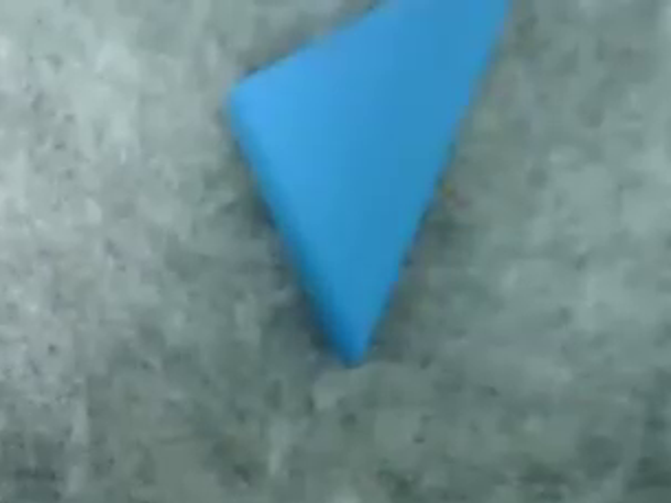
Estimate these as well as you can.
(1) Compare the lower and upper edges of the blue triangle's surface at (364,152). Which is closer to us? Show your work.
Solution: Normal (right, down, forward): x=0.20, y=-0.10, z=-0.97
Result: Lower
